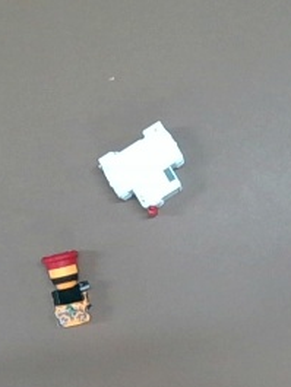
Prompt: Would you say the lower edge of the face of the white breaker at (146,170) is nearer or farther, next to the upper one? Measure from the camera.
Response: Nearer.

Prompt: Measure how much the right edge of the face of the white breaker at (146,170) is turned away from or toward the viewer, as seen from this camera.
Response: 6 degrees toward.

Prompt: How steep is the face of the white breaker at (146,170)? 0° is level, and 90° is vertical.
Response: 0 degrees.

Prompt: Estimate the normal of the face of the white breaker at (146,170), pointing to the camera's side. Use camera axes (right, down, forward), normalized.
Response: (-0.11, -0.10, -0.99)

